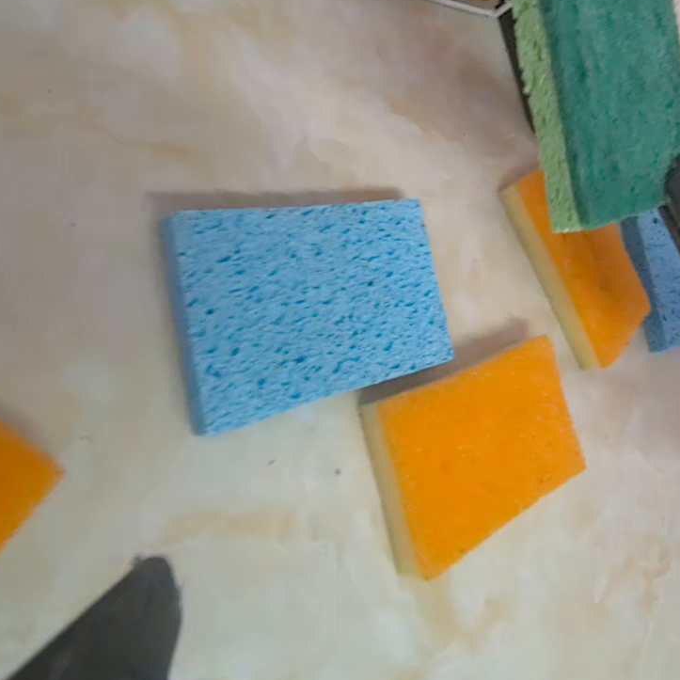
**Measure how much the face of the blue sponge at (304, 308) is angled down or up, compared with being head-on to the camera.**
11 degrees up

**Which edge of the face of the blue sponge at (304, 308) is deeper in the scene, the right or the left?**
right

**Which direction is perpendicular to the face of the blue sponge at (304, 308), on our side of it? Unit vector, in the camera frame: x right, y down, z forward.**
(0.52, -0.14, -0.84)

